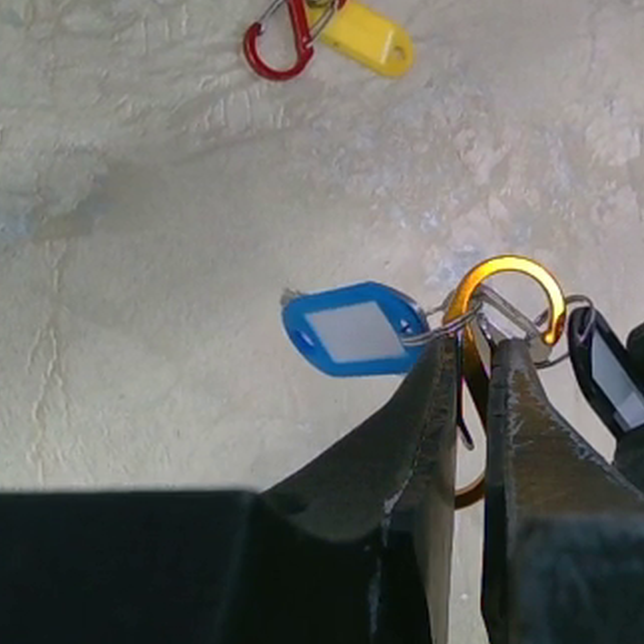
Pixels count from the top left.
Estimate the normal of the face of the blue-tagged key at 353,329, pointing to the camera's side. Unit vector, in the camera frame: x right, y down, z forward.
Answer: [-0.66, 0.48, -0.57]
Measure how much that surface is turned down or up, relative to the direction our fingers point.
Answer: 20 degrees up
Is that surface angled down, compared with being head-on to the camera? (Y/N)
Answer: Y
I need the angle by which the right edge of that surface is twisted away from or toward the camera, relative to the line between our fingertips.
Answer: 30 degrees toward
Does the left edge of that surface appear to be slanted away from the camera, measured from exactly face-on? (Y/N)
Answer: Y
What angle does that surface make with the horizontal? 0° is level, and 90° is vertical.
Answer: 82 degrees
